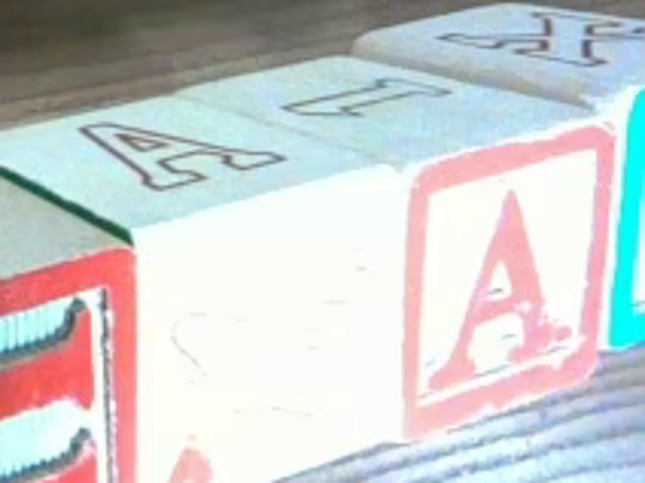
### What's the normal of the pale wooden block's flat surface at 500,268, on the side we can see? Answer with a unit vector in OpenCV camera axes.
x=0.74, y=0.30, z=-0.61

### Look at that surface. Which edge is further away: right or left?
right

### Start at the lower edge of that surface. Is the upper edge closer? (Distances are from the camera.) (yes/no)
yes

